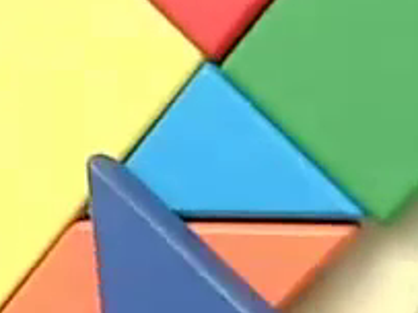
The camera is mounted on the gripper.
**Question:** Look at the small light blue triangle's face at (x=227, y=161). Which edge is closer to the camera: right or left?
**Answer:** right

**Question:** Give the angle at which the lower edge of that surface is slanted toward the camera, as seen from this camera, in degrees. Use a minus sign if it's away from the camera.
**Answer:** -5

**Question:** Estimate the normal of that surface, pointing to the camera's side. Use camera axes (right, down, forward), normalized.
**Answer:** x=-0.37, y=0.08, z=-0.93

